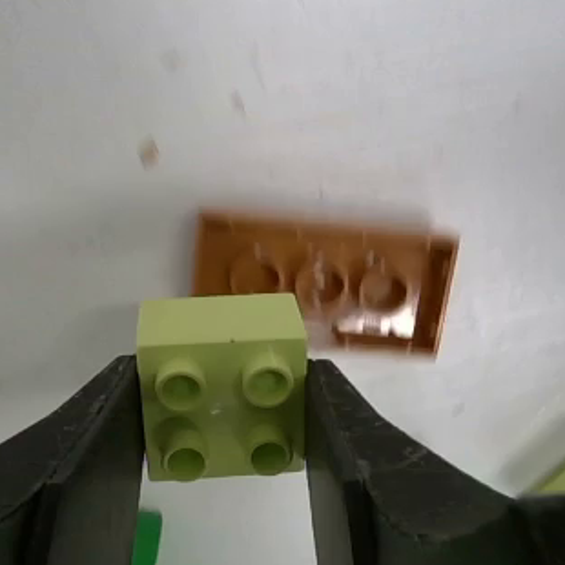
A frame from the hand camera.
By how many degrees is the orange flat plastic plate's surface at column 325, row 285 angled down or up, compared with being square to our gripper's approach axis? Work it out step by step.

Normal (right, down, forward): (0.13, 0.28, -0.95)
Fingers: (-0.03, -0.76, 0.64)
Result: Up by 33 deg

